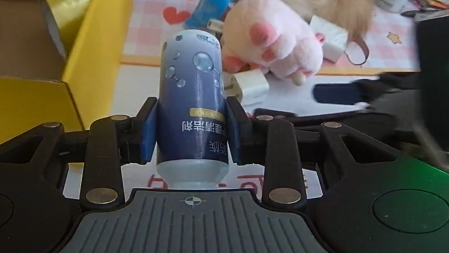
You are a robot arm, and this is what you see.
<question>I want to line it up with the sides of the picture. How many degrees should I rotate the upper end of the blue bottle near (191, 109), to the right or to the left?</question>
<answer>Turn it 1° to the right.</answer>
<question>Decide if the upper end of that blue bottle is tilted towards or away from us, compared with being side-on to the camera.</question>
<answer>Away from us.</answer>
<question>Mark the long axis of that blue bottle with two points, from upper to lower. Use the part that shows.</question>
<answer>(190, 29) and (192, 188)</answer>
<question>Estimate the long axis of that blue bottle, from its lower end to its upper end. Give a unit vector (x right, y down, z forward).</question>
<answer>(-0.06, -0.95, 0.31)</answer>
